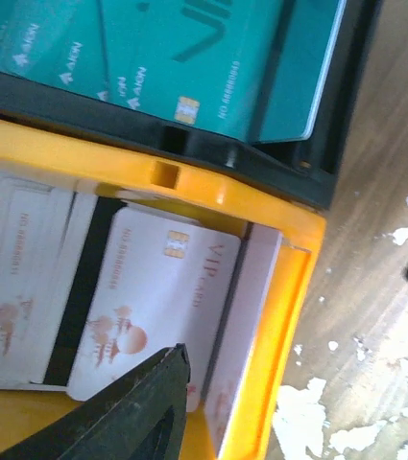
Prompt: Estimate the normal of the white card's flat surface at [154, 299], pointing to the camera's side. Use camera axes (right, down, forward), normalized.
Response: x=-0.02, y=0.06, z=-1.00

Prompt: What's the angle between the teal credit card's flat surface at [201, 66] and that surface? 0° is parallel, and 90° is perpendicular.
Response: 1°.

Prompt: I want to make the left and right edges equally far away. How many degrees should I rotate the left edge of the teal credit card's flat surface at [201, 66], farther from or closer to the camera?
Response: 0°.

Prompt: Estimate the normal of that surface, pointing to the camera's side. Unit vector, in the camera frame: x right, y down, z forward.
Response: x=-0.01, y=0.05, z=-1.00

